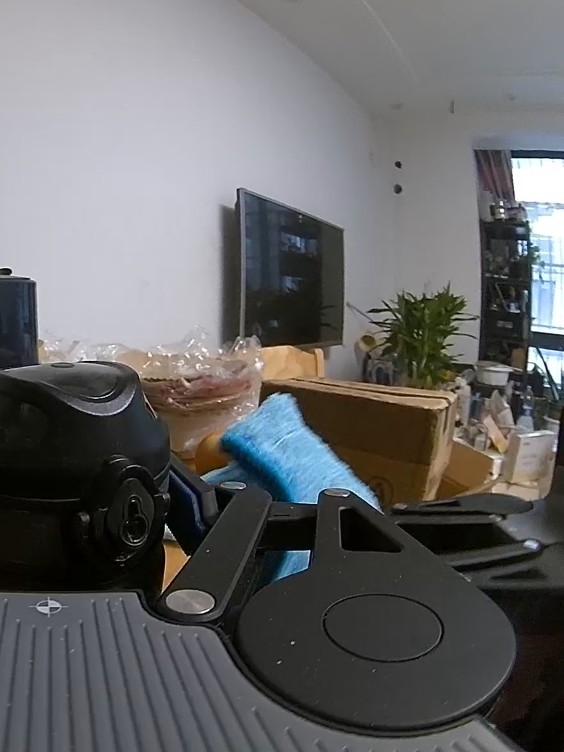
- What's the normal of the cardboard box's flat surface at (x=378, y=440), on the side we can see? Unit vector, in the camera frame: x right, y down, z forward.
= [-0.48, 0.12, -0.87]
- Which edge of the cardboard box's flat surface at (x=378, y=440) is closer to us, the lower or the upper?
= Upper.
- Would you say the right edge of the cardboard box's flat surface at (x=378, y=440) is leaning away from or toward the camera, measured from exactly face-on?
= Toward.
